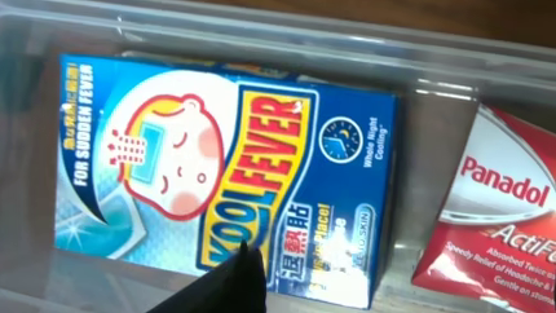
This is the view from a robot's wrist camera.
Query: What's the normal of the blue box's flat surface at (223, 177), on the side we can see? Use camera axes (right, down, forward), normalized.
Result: (-0.43, 0.09, -0.90)
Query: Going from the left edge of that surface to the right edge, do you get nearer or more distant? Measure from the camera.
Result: Nearer
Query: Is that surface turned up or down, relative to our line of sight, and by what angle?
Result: Down by 9°
